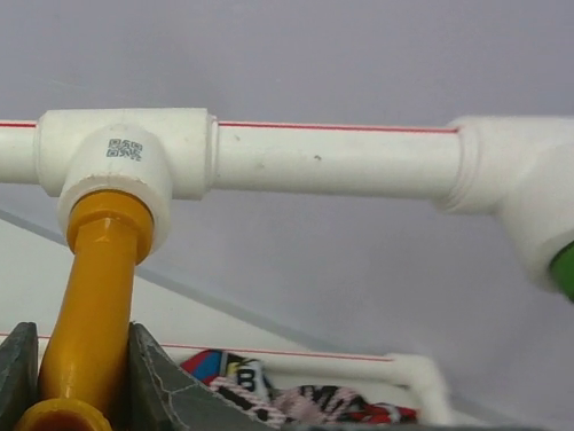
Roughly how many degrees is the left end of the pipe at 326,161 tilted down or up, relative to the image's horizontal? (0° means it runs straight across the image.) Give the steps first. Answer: Ends: left 215,155; right 459,168
Result: 3° up.
